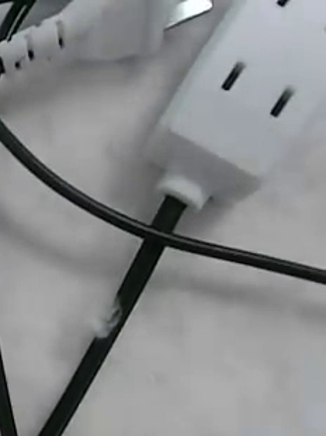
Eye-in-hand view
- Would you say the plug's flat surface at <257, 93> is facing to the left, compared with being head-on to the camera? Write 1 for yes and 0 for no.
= 0
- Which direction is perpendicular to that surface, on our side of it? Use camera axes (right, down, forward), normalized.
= x=0.15, y=0.00, z=-0.99
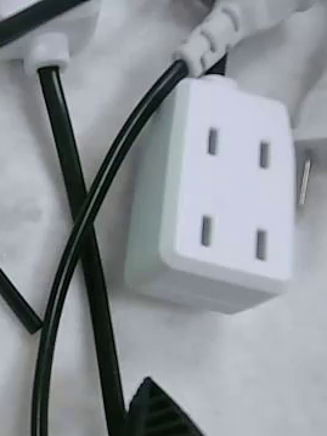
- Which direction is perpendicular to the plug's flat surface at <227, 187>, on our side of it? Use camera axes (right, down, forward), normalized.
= x=0.51, y=-0.36, z=-0.79
